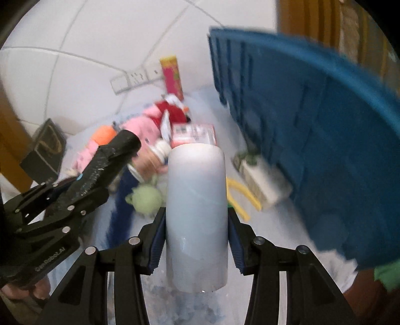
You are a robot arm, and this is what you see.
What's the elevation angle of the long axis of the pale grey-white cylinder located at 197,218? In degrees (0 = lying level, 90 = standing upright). 19°
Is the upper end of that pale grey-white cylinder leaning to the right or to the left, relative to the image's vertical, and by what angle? Left by 3°
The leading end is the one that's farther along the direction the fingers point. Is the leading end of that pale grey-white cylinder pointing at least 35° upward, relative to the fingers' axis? Yes
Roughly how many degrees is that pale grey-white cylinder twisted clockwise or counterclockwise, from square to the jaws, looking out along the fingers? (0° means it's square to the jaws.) CCW by 3°
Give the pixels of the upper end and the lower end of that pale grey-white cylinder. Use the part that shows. 193,143 and 200,292
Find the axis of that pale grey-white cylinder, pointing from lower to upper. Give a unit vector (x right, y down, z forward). (-0.06, -0.94, 0.35)
